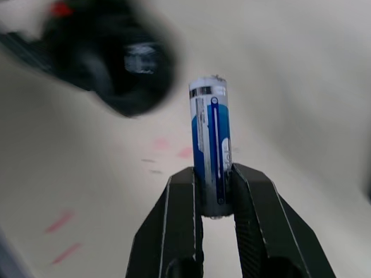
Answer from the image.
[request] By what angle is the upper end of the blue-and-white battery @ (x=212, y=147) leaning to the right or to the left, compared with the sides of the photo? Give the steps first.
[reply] Ends: upper (x=208, y=76); lower (x=215, y=217)
Result: left by 3 deg
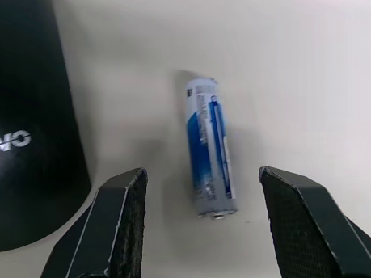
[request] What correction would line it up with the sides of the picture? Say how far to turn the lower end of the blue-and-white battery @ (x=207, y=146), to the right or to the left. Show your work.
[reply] Ends: lower (x=217, y=217); upper (x=198, y=75)
Result: turn it left by 8 deg
